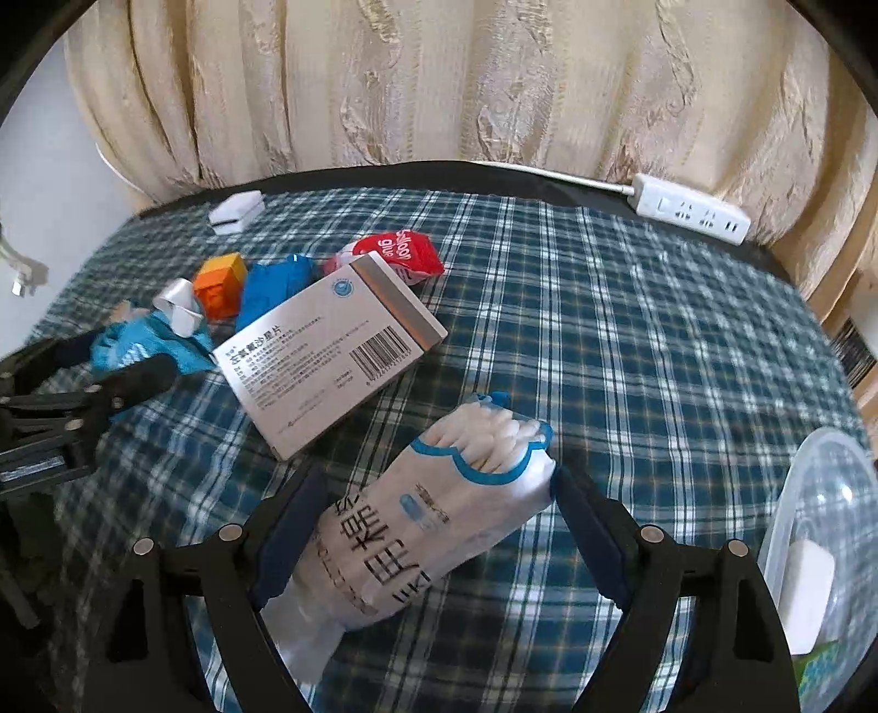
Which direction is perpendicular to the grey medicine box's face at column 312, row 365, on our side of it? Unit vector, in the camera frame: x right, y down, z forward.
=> (0.18, -0.32, -0.93)
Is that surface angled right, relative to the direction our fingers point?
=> Yes.
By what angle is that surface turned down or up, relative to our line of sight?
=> Up by 18°.
